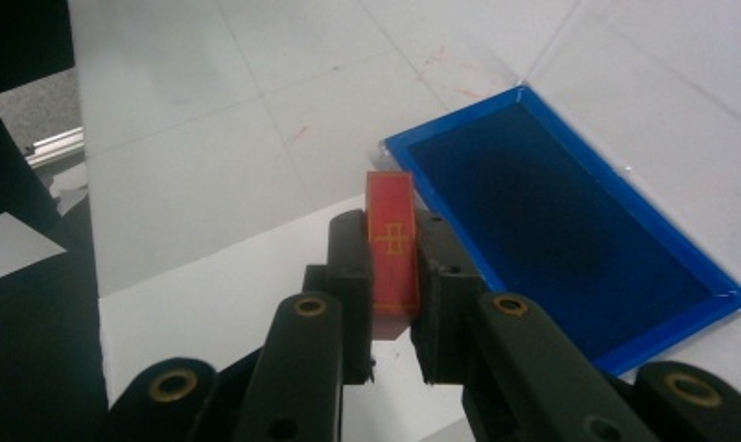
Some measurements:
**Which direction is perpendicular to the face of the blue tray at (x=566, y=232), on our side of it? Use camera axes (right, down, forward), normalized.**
x=-0.03, y=-0.50, z=-0.86

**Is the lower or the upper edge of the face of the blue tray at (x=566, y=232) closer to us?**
Lower.

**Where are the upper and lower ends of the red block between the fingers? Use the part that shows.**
(x=389, y=171) and (x=396, y=339)

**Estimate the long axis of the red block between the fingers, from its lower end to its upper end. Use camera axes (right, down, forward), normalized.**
x=-0.01, y=-0.91, z=0.42

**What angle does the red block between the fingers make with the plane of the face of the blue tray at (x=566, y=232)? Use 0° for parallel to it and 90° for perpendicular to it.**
6°.

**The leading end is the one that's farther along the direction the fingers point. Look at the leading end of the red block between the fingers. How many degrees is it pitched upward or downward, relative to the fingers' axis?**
47° up.

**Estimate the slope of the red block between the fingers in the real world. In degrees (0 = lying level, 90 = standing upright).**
5°.

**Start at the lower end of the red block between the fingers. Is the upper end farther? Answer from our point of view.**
Yes.

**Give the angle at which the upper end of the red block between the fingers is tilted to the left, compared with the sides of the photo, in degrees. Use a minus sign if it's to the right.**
2

